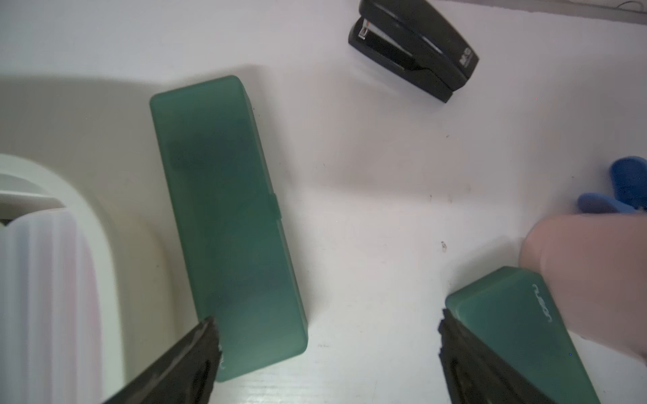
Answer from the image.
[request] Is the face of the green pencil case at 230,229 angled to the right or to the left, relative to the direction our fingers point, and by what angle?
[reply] to the right by 3°
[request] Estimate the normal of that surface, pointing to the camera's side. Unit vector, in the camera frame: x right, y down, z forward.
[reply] x=0.04, y=-0.09, z=-1.00
